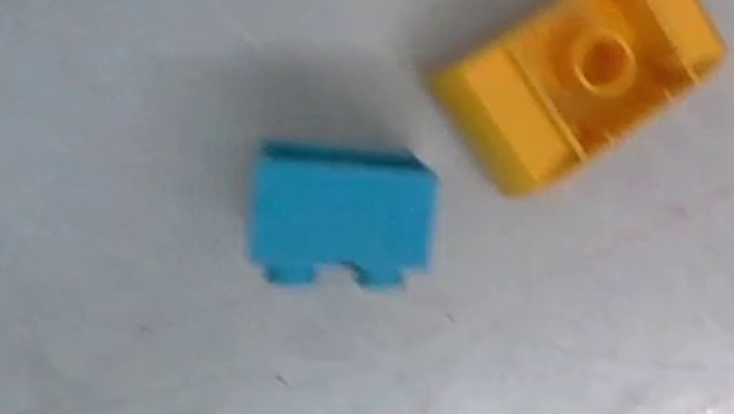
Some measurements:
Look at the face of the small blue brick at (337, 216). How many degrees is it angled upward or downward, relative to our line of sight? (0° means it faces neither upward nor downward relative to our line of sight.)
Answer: 11° down
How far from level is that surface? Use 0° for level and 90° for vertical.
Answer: 1°
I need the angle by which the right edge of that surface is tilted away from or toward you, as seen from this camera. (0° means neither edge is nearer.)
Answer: 3° away
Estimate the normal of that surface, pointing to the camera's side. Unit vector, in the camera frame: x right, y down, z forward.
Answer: (0.07, 0.18, -0.98)
